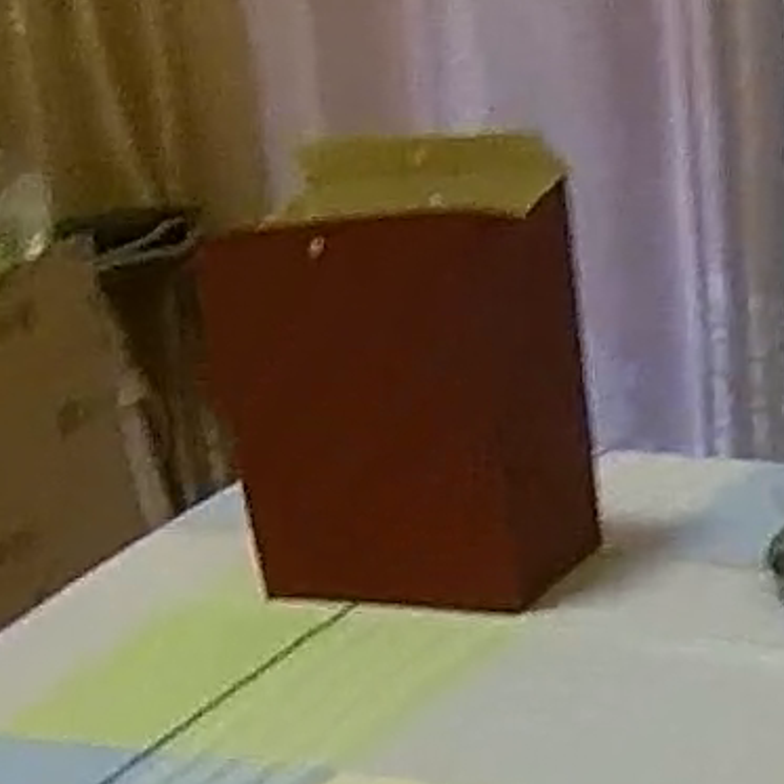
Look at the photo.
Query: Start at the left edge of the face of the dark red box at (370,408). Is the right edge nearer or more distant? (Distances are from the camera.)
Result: Nearer
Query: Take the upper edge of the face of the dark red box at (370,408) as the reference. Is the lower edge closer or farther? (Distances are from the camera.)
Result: Farther
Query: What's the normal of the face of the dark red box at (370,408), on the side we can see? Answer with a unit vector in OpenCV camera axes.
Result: (-0.46, 0.32, -0.83)
